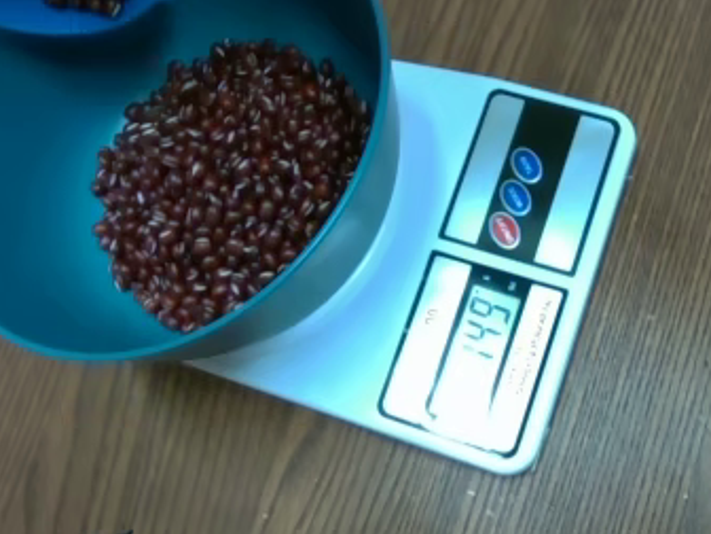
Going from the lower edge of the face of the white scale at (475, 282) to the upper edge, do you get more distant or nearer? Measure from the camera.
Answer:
more distant
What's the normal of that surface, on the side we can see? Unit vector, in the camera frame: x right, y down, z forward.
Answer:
x=-0.28, y=-0.29, z=-0.92
